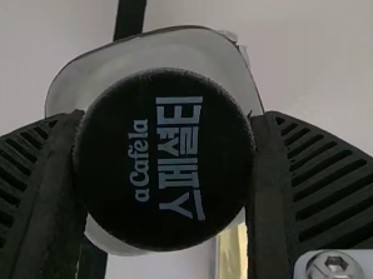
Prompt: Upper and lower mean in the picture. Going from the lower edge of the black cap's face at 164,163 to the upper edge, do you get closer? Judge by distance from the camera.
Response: yes

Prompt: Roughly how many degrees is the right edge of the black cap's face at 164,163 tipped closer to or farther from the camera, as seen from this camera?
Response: 3° closer

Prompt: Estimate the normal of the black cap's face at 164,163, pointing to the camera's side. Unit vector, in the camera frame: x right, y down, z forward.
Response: (-0.02, 0.22, -0.98)

